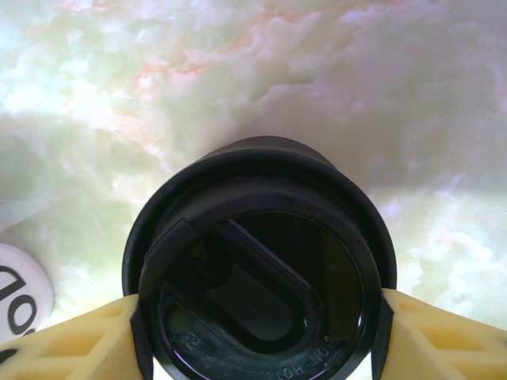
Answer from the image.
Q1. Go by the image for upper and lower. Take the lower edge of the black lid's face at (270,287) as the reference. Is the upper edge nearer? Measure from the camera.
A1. yep

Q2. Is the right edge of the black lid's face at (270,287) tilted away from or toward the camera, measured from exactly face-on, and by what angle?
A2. away by 5 deg

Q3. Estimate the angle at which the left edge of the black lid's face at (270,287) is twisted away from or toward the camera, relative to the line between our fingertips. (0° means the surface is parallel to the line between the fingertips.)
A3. toward by 2 deg

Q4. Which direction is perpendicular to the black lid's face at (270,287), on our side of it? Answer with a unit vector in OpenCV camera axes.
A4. x=0.03, y=0.22, z=-0.97

